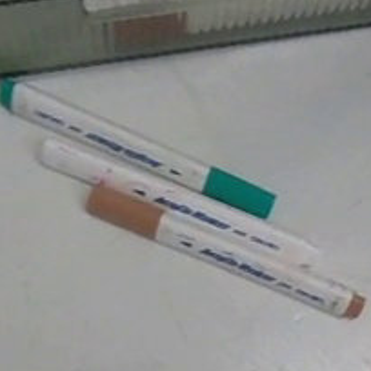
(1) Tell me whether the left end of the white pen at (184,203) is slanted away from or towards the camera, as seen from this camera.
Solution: Away from the camera.
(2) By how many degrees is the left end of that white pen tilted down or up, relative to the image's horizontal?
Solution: 22° up.
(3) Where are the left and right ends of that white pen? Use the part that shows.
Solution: (41,145) and (317,258)
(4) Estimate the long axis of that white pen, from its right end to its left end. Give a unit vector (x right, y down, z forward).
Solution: [-0.92, -0.36, 0.15]
